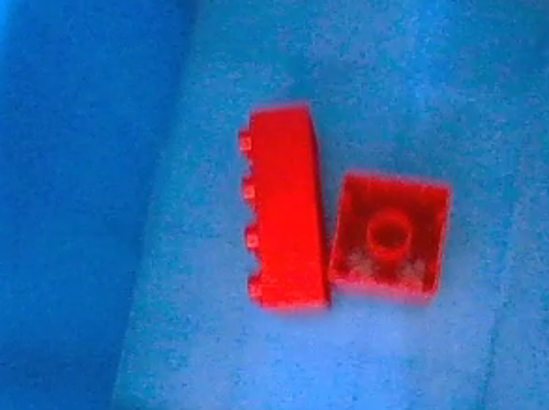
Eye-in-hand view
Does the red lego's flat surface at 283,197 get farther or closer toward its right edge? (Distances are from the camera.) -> Closer
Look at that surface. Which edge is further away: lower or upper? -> Upper
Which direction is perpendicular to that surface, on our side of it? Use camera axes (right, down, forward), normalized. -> [-0.20, -0.19, -0.96]
